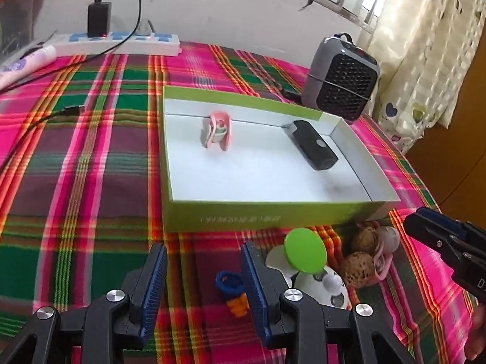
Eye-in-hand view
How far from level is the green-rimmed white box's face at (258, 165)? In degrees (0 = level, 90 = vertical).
1 degree.

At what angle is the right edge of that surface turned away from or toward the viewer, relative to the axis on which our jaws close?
Away from the viewer by 11 degrees.

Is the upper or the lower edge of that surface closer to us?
The lower edge.

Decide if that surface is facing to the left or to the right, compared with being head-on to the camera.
To the right.

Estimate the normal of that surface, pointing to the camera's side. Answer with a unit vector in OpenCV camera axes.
(0.33, -0.64, -0.69)

